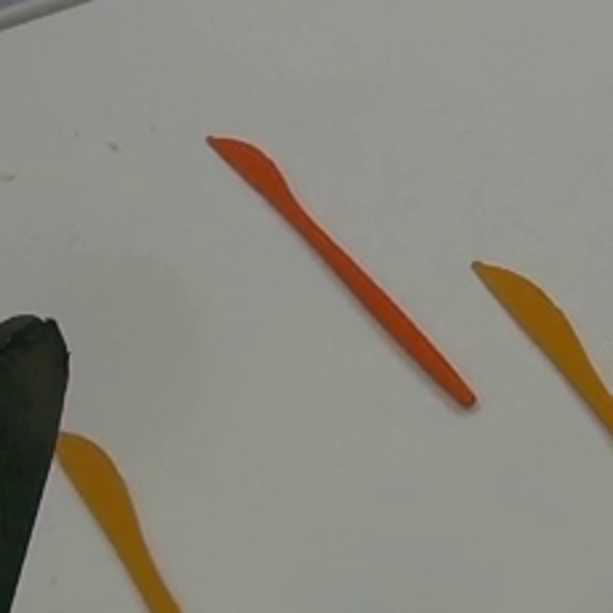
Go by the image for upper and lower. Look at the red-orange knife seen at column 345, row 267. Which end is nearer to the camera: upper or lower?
Lower.
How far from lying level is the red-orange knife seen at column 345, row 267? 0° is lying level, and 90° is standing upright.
1 degree.
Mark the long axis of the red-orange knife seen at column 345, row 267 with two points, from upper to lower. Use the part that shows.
column 218, row 128 and column 473, row 406
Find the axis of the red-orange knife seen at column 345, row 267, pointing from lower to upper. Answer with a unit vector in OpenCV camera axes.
(-0.46, -0.55, 0.69)
